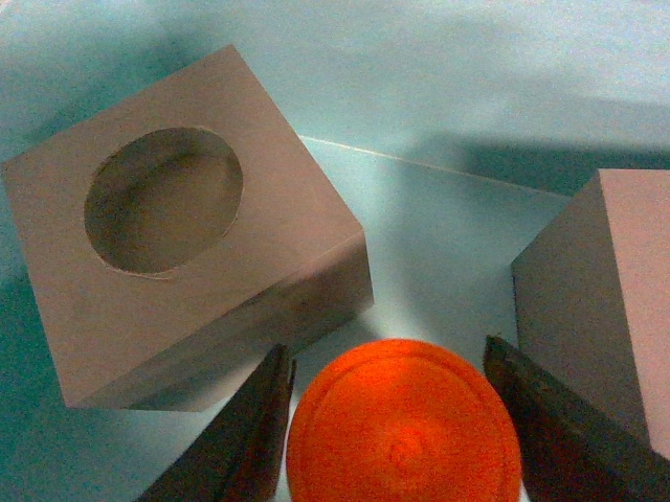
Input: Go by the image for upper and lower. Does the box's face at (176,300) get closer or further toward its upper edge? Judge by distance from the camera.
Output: Further
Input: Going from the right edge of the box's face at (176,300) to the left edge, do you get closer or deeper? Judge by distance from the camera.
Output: Deeper
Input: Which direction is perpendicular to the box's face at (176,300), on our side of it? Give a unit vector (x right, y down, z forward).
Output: [-0.11, -0.39, -0.91]
